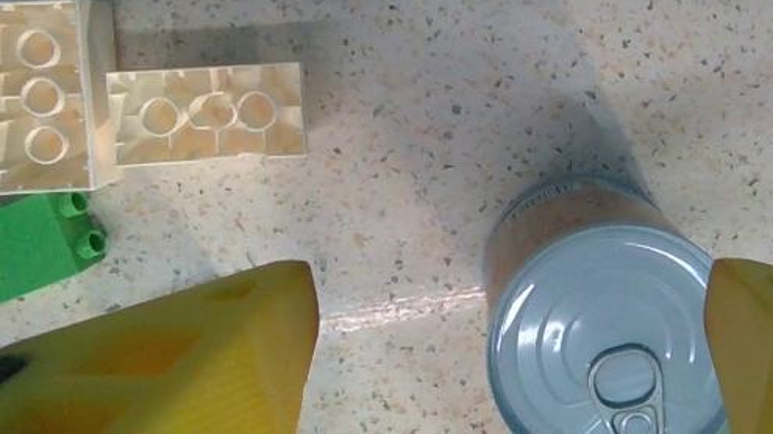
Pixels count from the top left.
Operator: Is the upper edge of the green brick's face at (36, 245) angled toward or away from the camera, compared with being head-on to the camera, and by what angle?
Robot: 22° toward the camera
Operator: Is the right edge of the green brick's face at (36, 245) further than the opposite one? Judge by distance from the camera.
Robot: No
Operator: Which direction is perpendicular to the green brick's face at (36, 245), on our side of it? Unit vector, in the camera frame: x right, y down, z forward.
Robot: x=-0.13, y=0.32, z=-0.94
